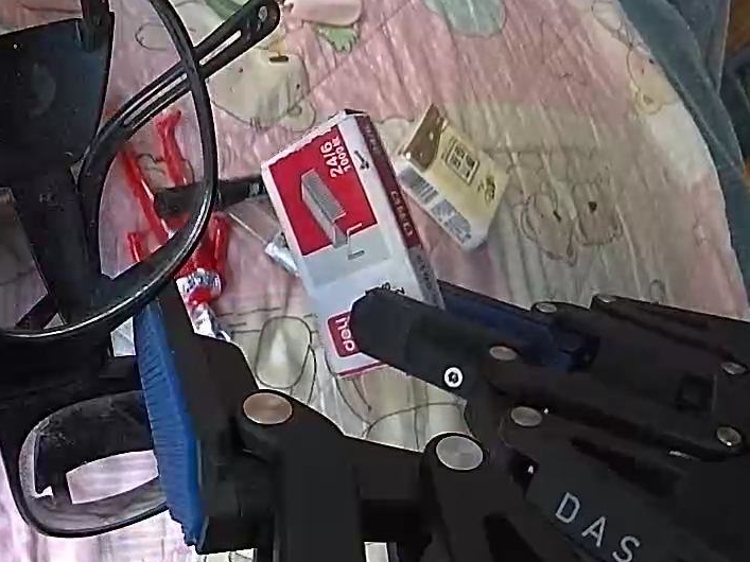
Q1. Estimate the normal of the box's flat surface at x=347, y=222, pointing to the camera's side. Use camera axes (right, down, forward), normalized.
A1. x=-0.43, y=0.23, z=-0.87

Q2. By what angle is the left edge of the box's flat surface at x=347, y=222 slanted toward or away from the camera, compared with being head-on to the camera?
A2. 28 deg away.

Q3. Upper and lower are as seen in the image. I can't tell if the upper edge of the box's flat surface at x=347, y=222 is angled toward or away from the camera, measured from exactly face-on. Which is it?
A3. Toward.

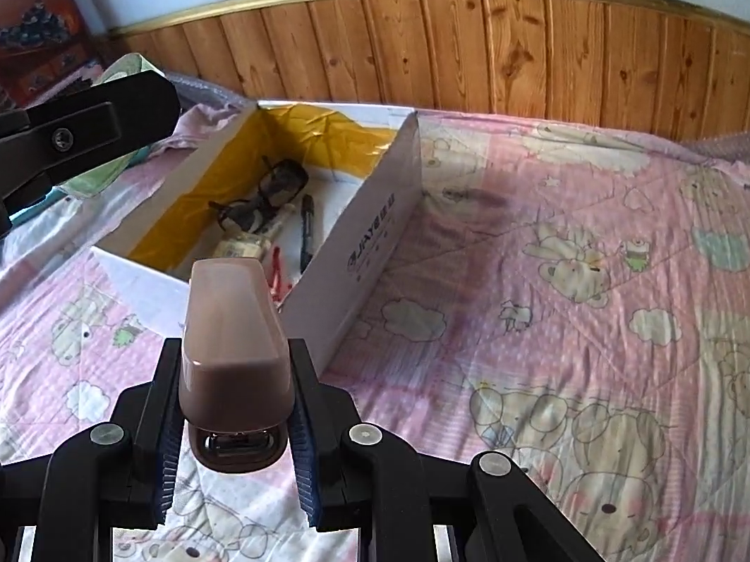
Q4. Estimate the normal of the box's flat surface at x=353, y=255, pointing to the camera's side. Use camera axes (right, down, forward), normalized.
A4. x=0.91, y=0.25, z=-0.33

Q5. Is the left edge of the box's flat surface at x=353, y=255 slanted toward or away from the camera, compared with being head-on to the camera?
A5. Toward.

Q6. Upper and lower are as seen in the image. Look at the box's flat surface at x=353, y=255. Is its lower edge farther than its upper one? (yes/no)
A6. Yes.

